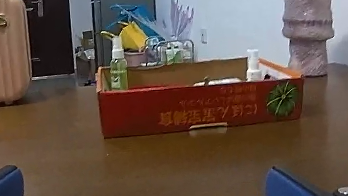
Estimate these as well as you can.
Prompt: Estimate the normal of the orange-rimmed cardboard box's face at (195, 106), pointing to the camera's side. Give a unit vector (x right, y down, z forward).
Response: [0.18, 0.27, -0.95]

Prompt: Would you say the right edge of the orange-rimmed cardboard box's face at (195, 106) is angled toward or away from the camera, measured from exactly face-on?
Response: away

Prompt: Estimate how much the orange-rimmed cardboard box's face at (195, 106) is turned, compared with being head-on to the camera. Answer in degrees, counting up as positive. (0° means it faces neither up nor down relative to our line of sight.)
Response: -18

